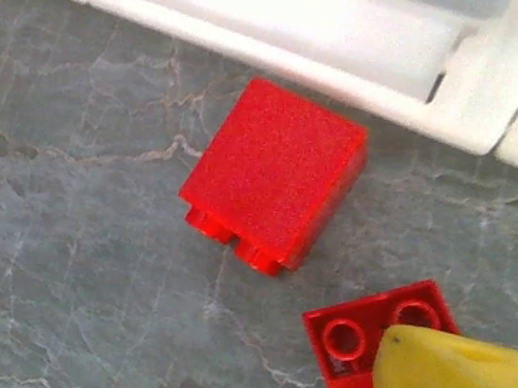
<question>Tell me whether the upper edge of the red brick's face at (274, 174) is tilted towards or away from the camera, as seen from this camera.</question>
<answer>Away from the camera</answer>
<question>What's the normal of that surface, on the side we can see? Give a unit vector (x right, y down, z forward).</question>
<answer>x=-0.16, y=-0.18, z=-0.97</answer>
